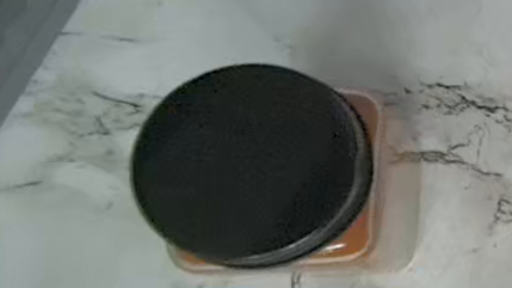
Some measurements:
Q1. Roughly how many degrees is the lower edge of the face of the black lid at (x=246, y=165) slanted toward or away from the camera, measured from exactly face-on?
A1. 5° toward the camera

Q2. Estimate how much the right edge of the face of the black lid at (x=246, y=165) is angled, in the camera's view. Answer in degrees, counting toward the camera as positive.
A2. 14

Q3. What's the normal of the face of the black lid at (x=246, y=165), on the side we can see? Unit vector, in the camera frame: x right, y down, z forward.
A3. x=-0.23, y=-0.11, z=-0.97

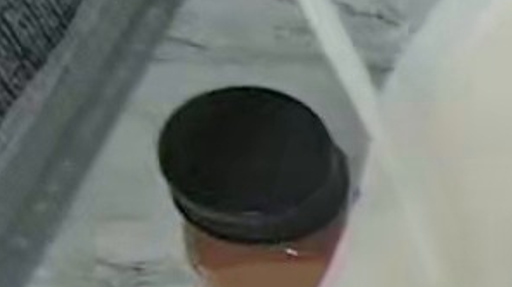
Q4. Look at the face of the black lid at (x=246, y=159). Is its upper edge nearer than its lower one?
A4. nope

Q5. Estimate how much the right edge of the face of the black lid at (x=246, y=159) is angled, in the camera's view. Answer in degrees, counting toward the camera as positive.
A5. 15

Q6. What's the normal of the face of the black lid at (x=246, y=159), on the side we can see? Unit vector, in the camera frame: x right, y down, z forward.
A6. x=-0.22, y=-0.52, z=-0.83

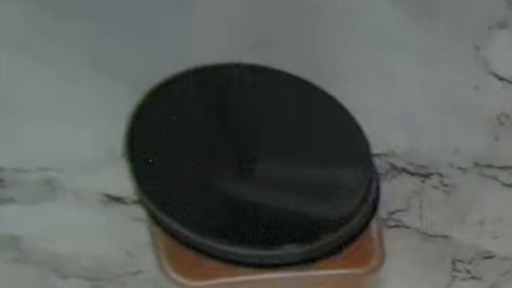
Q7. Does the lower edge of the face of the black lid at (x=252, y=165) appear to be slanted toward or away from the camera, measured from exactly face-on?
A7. toward the camera

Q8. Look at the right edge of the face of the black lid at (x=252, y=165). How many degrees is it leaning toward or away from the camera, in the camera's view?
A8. 3° toward the camera

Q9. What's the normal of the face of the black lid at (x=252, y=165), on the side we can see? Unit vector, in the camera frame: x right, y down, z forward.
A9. x=-0.04, y=-0.29, z=-0.95

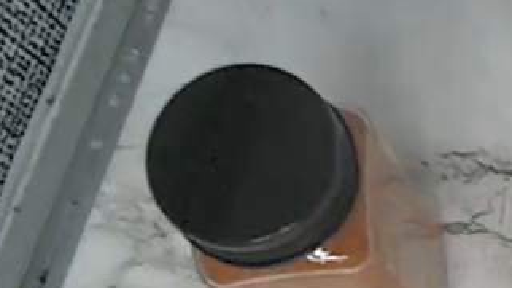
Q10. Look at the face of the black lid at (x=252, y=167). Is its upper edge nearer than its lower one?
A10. nope

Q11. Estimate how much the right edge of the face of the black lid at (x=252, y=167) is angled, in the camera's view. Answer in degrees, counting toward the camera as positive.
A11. 20

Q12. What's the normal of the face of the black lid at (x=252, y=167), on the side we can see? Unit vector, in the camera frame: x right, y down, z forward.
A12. x=-0.32, y=-0.31, z=-0.90

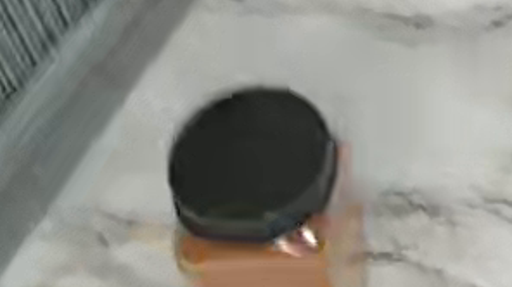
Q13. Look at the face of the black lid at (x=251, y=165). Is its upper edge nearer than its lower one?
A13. nope

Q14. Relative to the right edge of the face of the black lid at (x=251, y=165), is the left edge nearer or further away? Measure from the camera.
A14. further away

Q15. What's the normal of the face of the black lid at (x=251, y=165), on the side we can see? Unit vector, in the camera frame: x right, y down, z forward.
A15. x=-0.16, y=-0.45, z=-0.88

